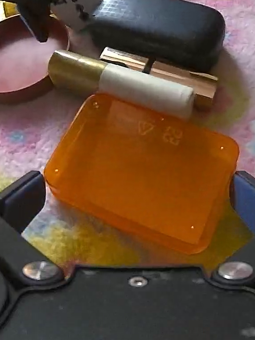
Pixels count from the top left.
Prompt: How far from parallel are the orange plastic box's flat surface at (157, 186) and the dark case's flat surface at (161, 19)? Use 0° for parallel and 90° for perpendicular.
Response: 3°

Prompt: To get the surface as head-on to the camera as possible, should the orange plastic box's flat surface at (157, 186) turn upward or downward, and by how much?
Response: turn it 17° downward

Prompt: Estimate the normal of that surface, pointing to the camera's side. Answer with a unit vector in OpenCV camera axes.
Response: (-0.08, -0.34, -0.94)

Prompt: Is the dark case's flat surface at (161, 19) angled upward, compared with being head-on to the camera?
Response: yes

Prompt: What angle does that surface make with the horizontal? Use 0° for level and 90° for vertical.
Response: 4°

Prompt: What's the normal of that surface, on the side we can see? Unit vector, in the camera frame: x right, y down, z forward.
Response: (-0.14, -0.36, -0.92)

